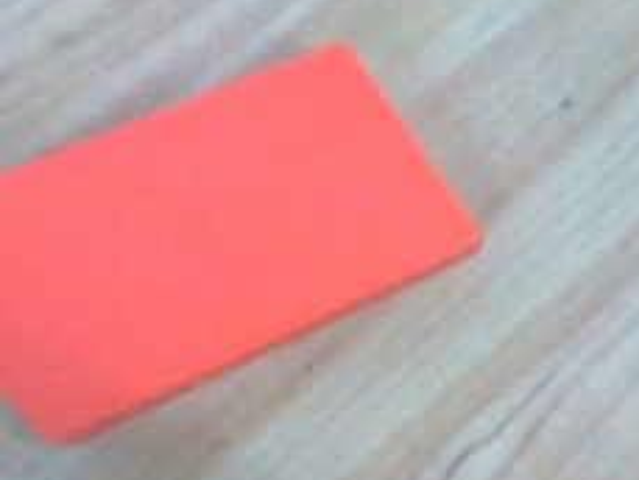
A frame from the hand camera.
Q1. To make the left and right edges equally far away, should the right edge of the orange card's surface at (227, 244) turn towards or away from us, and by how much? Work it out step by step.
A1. Normal (right, down, forward): (-0.05, -0.09, -1.00)
Result: turn it away from us by 6°

